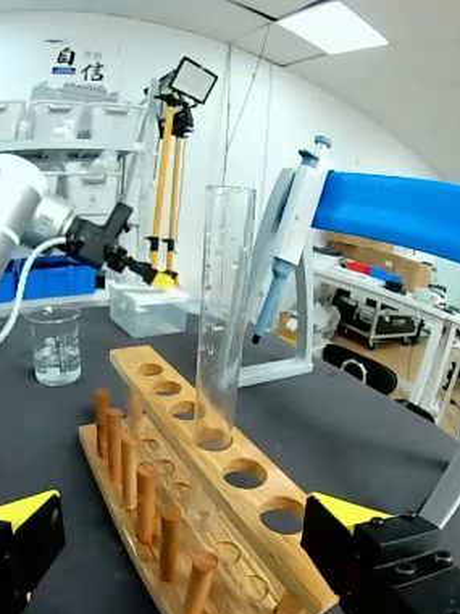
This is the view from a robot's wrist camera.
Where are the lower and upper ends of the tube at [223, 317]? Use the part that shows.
[212, 449] and [230, 186]
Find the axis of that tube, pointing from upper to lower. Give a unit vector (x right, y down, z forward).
x=-0.08, y=0.95, z=0.29
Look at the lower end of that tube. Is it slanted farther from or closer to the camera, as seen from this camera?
Farther.
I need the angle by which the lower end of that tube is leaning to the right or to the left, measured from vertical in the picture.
4 deg left.
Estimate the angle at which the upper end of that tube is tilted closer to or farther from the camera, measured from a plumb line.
2 deg closer.
